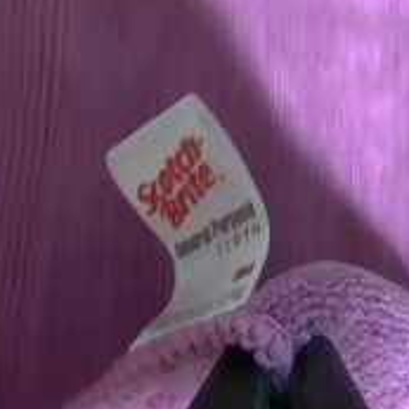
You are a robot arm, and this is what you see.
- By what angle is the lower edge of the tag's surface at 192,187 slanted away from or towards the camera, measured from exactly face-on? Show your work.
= Normal (right, down, forward): (0.54, 0.02, -0.84)
Result: 0°
